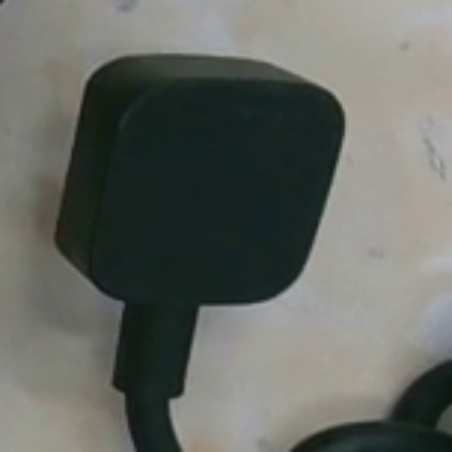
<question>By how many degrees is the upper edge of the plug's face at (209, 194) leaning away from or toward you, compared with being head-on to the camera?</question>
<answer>Toward me by 17 degrees</answer>
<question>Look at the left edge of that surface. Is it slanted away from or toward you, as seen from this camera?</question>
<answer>Toward me</answer>
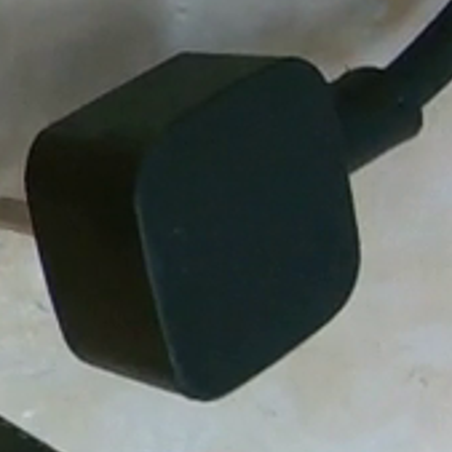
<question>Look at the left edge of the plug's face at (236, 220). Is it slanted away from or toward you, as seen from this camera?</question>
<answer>Toward me</answer>
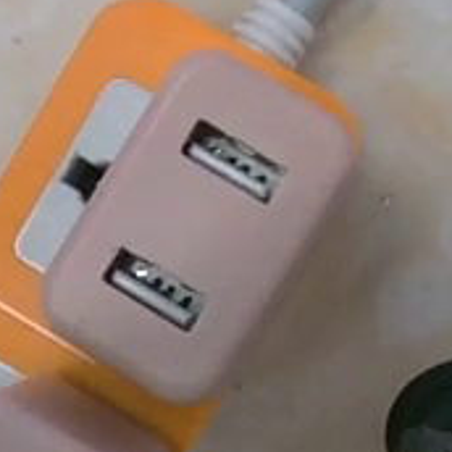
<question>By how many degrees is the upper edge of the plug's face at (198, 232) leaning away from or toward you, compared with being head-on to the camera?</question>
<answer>Away from me by 3 degrees</answer>
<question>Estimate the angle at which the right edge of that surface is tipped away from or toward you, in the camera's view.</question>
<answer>Toward me by 3 degrees</answer>
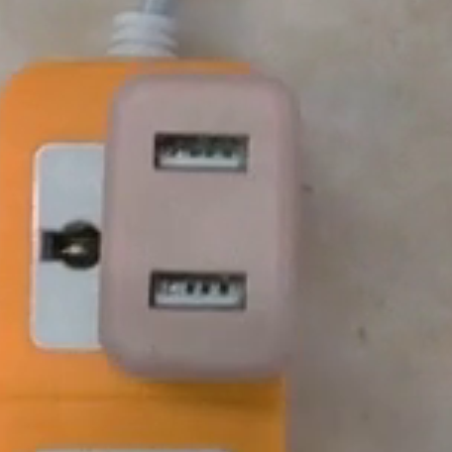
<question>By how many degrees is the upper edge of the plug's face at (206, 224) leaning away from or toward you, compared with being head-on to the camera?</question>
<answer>Away from me by 7 degrees</answer>
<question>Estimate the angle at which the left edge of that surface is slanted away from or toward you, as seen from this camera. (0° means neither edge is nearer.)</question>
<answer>Toward me by 2 degrees</answer>
